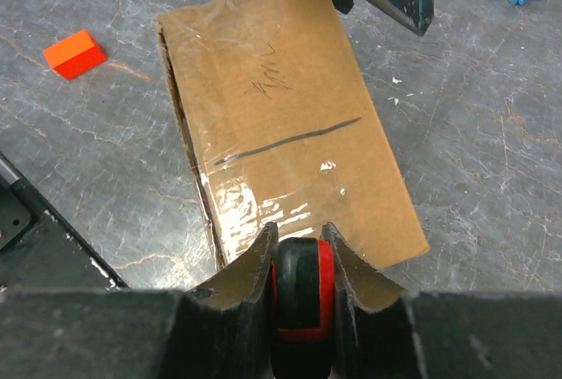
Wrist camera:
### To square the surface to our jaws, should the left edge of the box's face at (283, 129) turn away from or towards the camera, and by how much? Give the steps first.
Normal (right, down, forward): [-0.05, -0.22, -0.97]
Line between the fingertips: [1.00, 0.00, -0.07]
Result: Turn it 1° away from the camera

